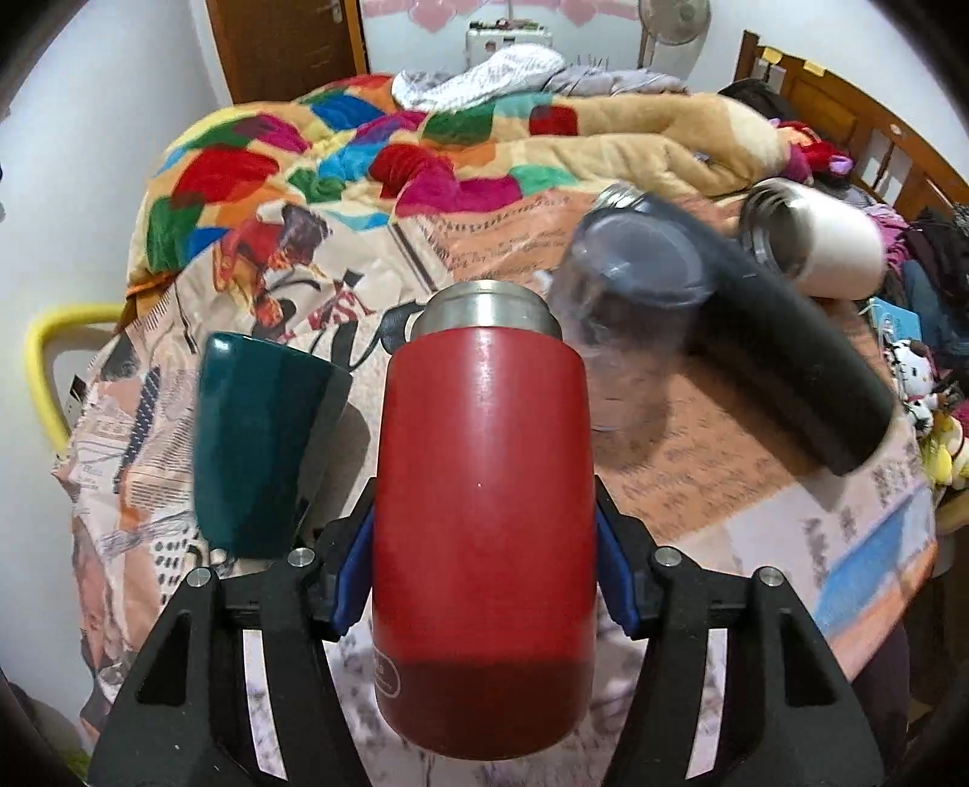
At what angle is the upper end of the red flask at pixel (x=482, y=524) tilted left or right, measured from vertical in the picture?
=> 1° right.
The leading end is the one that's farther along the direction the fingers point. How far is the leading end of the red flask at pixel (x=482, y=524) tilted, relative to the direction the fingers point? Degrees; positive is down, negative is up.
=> -53
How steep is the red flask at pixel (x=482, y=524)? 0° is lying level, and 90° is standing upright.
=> 6°.
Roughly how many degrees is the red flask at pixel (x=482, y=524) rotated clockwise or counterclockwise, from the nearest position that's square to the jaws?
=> 1° clockwise.
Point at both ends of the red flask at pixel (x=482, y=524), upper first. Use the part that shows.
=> (x=487, y=281) and (x=477, y=759)
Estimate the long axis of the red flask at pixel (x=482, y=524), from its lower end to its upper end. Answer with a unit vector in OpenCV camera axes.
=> (0.02, -0.93, 0.36)
